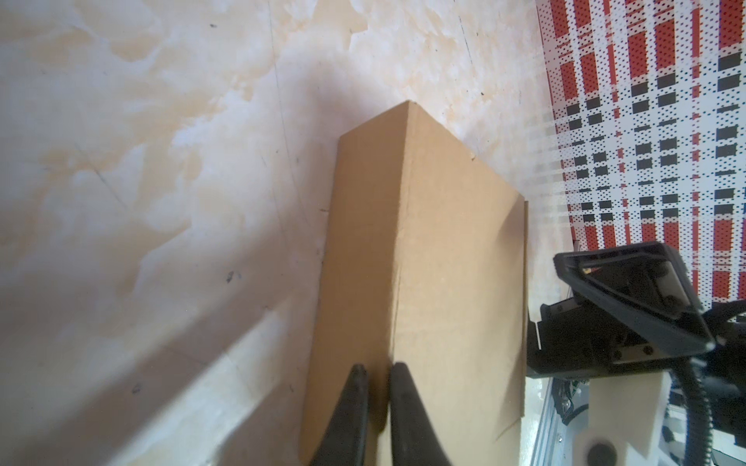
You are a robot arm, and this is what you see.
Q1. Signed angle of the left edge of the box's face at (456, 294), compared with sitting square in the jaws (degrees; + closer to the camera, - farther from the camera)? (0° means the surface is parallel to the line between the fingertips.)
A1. 41

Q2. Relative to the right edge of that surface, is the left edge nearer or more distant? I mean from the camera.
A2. Nearer

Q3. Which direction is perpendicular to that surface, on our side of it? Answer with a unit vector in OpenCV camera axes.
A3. [0.66, -0.03, -0.75]

